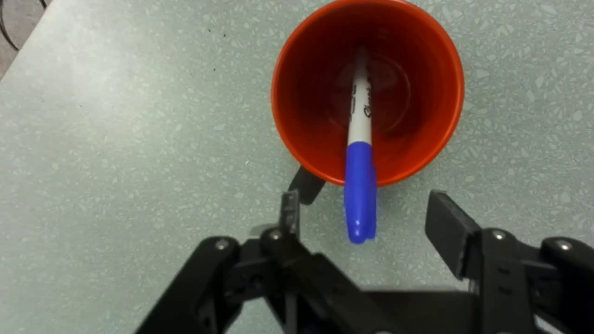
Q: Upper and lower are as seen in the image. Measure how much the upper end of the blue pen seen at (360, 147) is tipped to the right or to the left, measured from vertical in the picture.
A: 1 degree right
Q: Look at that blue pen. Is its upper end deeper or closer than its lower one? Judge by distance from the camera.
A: Deeper
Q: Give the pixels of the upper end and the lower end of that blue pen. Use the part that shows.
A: (361, 48) and (359, 243)
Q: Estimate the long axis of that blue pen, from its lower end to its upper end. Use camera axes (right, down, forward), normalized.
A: [0.12, -0.80, 0.59]
